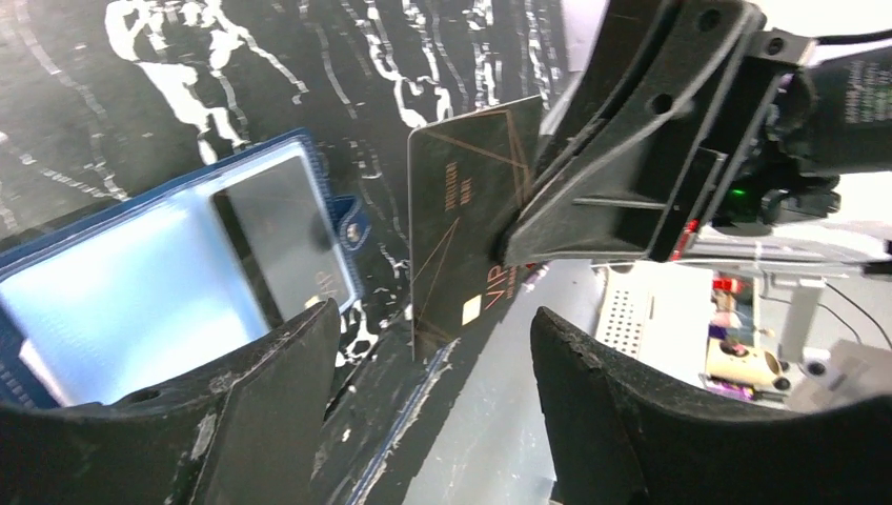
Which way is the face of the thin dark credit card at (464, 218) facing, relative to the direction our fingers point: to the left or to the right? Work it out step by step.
Normal (right, down, forward): [0.64, 0.45, -0.62]
Fingers: [-0.01, -0.76, 0.65]
Result: right

